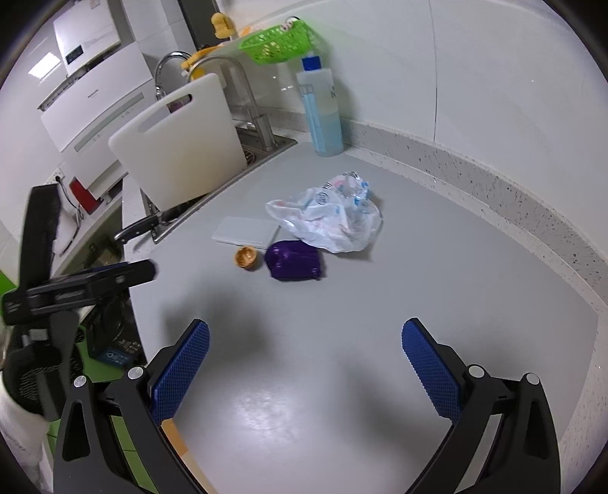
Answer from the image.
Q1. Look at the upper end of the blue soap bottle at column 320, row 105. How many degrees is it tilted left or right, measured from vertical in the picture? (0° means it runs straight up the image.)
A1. left by 11°

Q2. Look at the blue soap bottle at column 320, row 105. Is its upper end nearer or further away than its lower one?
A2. nearer

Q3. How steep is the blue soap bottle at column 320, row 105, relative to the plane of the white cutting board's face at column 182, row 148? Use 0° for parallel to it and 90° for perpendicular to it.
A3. 8°

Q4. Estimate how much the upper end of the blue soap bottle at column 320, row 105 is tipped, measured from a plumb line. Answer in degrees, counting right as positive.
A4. 1

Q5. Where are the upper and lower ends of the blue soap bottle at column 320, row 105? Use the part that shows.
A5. column 310, row 55 and column 329, row 156

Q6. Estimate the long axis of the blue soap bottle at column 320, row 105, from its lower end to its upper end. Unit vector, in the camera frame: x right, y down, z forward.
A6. x=-0.20, y=-0.64, z=-0.74

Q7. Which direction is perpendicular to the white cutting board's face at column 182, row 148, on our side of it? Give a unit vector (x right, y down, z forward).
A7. x=0.65, y=0.58, z=-0.49

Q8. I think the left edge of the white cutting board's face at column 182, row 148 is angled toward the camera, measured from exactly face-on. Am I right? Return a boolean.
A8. true

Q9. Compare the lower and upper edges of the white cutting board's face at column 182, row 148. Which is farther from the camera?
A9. the lower edge

